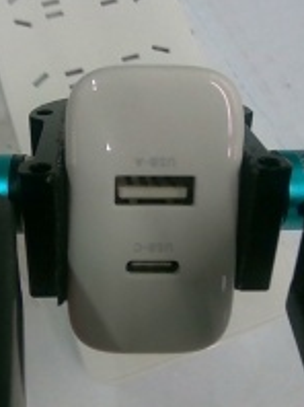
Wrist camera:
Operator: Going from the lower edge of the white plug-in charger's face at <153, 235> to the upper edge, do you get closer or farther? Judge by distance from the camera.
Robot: closer
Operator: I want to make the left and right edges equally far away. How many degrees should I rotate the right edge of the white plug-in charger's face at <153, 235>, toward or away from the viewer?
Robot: turn it 5 degrees toward the viewer
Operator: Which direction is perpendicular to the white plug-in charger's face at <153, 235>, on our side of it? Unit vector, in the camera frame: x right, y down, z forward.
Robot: x=0.08, y=0.25, z=-0.97
